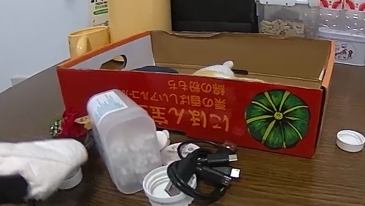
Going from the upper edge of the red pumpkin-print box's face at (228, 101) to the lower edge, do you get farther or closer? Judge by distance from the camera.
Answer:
farther
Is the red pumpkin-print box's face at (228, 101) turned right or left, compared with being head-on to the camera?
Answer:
left
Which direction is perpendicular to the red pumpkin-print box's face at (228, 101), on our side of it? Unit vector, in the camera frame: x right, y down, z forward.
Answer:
[-0.46, 0.42, -0.78]
